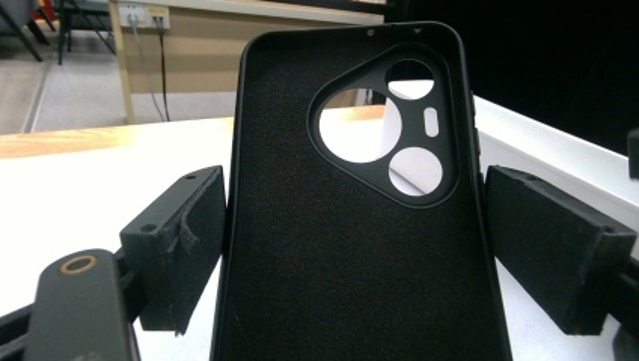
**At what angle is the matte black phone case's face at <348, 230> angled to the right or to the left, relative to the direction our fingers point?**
5 degrees to the left

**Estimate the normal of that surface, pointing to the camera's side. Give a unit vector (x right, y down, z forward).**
x=-0.07, y=-0.27, z=-0.96

